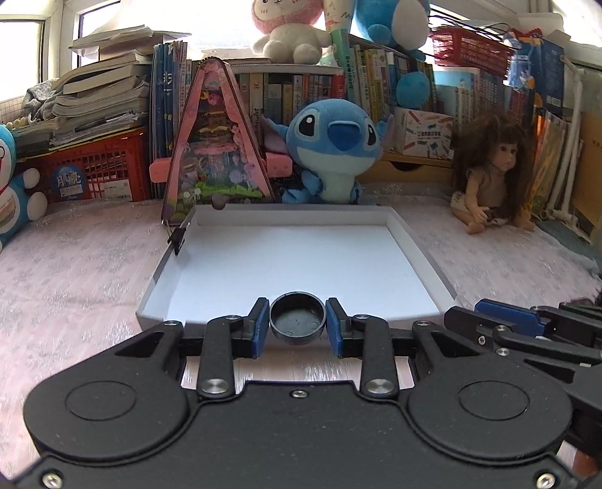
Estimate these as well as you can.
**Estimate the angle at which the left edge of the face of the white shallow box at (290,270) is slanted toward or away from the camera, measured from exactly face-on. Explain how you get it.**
Normal (right, down, forward): (0.06, -0.84, -0.54)
Result: 4° toward

